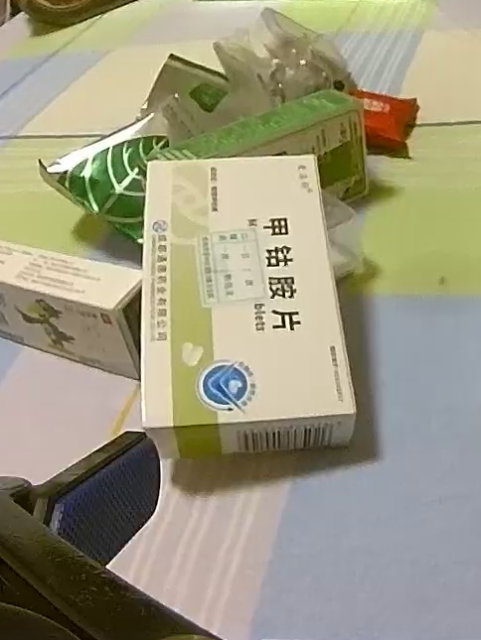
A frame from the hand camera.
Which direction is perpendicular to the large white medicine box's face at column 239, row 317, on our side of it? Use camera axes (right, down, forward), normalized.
[-0.04, -0.53, -0.85]
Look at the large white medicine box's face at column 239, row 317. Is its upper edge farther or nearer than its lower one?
Farther.
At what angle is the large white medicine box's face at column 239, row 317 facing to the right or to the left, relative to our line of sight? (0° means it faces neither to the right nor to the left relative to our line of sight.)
Left by 3 degrees.
